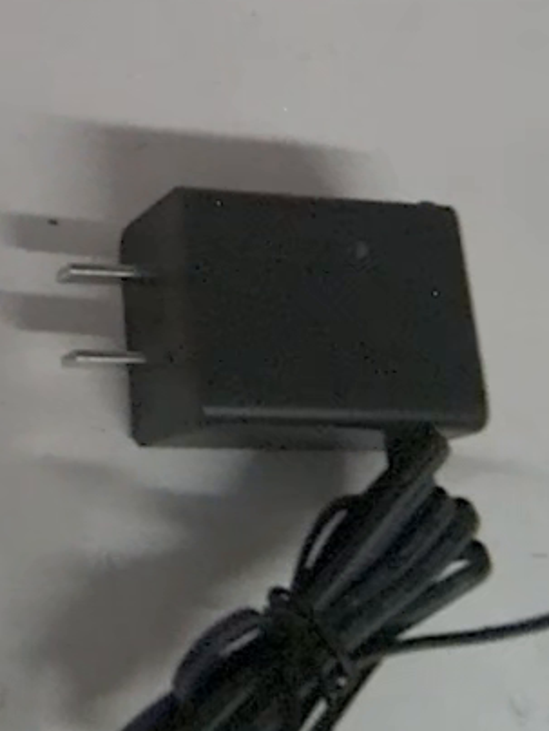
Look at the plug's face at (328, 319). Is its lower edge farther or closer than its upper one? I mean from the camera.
Closer
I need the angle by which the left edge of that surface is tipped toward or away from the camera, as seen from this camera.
Toward by 33°
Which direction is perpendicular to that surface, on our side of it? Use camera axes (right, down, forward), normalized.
(0.50, -0.20, -0.85)
